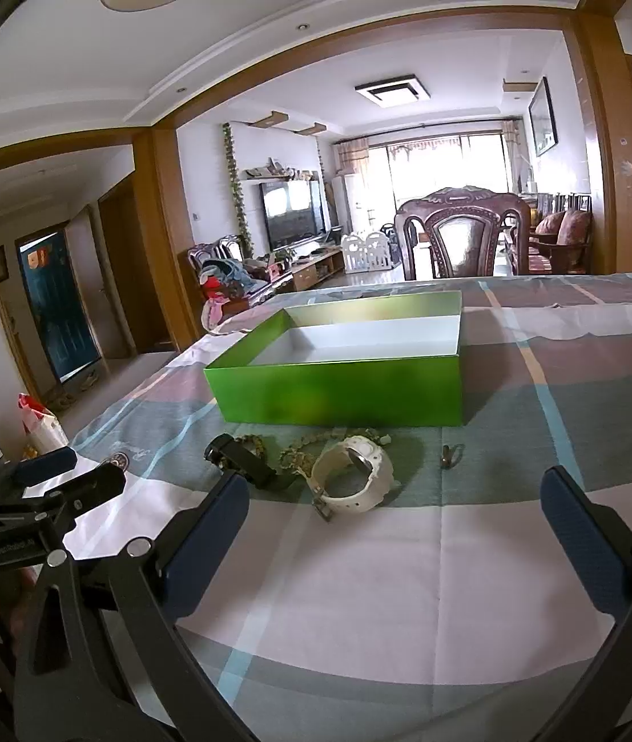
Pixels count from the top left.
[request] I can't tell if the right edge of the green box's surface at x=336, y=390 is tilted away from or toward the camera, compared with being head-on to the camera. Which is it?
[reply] Toward
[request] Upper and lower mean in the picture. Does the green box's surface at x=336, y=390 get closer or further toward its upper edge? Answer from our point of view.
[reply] Closer
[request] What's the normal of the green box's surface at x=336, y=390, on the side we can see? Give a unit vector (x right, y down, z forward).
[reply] [-0.37, 0.49, -0.79]
